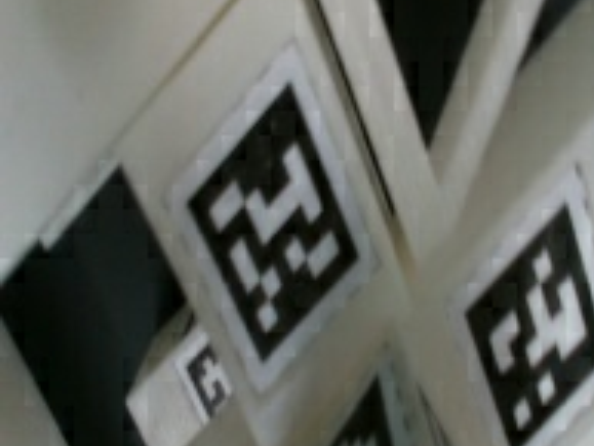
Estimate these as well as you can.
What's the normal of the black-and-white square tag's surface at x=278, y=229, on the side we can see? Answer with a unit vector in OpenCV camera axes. x=0.00, y=0.31, z=-0.95
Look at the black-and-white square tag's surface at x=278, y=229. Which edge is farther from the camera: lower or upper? Lower
